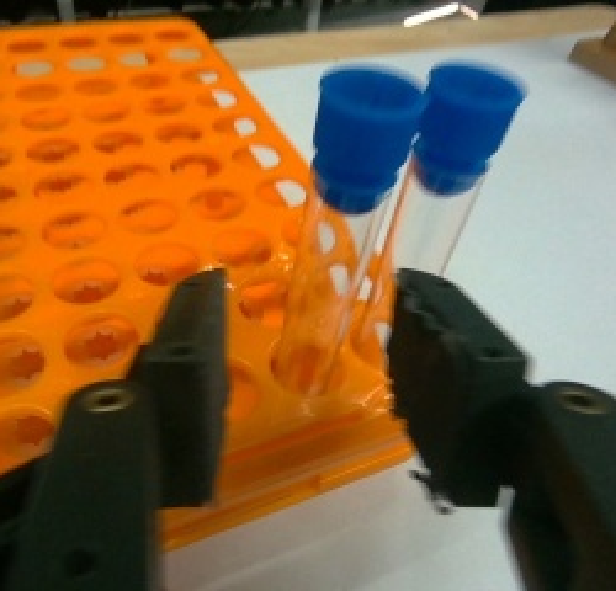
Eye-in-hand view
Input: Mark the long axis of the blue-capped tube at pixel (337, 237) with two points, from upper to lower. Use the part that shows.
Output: (380, 69) and (297, 393)
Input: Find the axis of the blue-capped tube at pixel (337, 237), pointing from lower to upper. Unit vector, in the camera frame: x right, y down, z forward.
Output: (0.15, -0.66, -0.74)
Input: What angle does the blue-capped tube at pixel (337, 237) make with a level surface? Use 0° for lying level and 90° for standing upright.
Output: 88 degrees
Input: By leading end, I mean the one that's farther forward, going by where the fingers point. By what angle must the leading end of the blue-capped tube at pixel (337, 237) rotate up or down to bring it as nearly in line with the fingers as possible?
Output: turn it 59 degrees up
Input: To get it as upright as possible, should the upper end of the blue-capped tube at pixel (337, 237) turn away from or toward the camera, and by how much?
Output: turn it 2 degrees away from the camera
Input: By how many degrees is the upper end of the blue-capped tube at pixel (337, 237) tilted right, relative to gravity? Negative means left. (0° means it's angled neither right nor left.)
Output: 1
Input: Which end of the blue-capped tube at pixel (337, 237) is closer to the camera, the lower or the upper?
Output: the upper end
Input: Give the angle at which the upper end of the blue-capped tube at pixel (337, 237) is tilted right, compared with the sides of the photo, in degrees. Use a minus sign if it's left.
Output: 14
